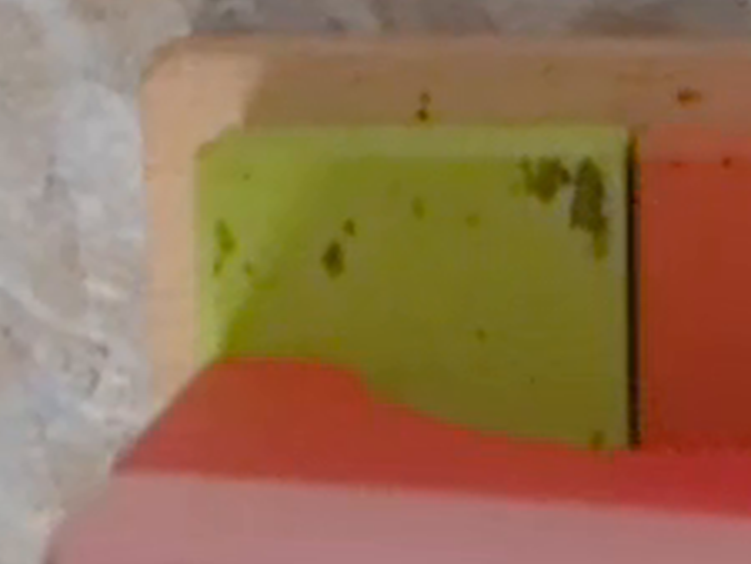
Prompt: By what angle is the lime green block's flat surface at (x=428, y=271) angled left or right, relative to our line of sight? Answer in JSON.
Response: {"direction": "left", "degrees": 8}

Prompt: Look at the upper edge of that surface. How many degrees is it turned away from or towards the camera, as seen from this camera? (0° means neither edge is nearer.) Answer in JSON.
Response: {"direction": "towards", "degrees": 7}

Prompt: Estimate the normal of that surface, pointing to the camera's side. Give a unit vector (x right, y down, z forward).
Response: [-0.17, 0.12, -0.98]

